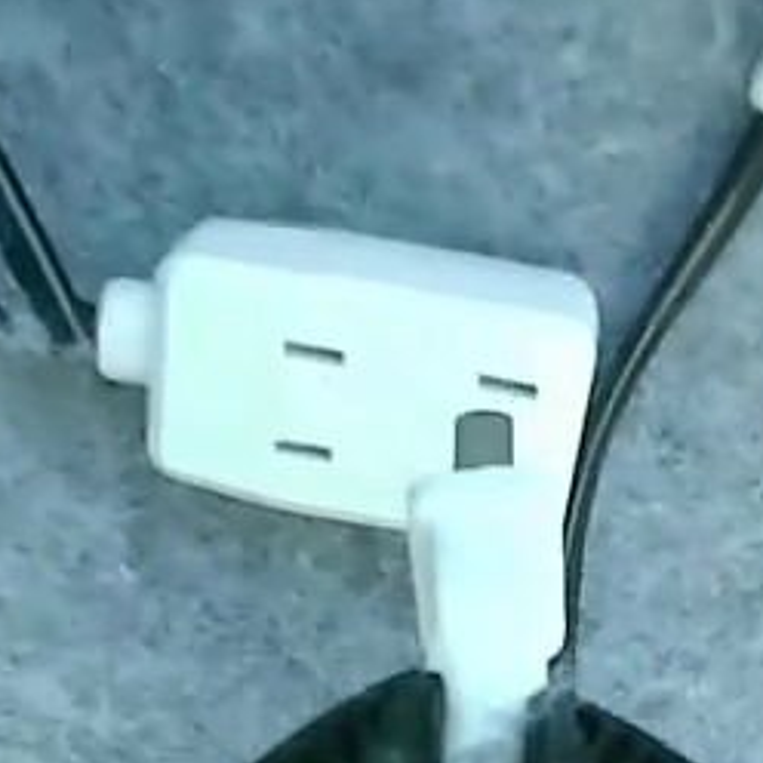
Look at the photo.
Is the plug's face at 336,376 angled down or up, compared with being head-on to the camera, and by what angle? 20 degrees down.
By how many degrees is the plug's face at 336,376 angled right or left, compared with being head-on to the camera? 14 degrees left.
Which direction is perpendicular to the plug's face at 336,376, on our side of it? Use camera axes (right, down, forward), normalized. [-0.19, 0.34, -0.92]
